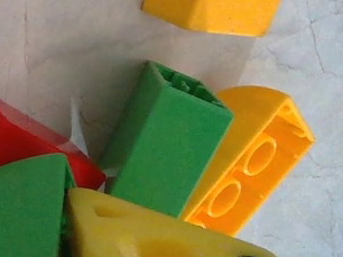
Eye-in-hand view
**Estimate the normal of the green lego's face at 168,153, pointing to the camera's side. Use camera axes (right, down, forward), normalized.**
x=0.32, y=0.29, z=-0.90

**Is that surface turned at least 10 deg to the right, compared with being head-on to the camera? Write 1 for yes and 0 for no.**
1

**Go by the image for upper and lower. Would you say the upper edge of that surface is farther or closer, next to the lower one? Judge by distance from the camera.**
Closer.

